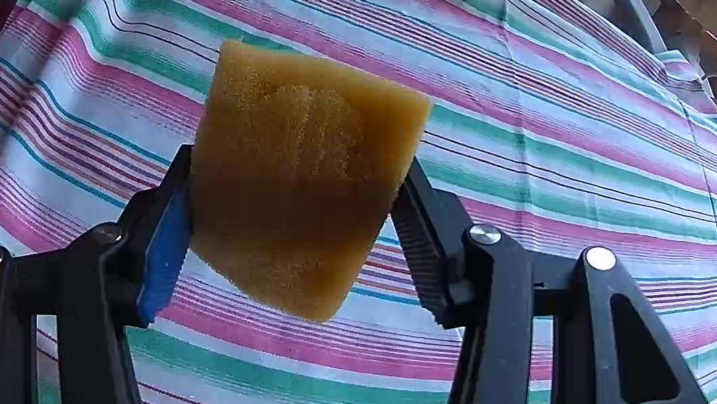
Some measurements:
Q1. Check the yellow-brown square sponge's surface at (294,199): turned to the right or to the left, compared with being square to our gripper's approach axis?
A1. Left

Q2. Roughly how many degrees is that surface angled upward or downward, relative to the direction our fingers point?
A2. 15 deg up

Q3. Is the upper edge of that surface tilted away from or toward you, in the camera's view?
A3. Toward

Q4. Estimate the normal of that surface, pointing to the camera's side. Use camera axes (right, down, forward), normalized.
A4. (0.02, 0.37, -0.93)

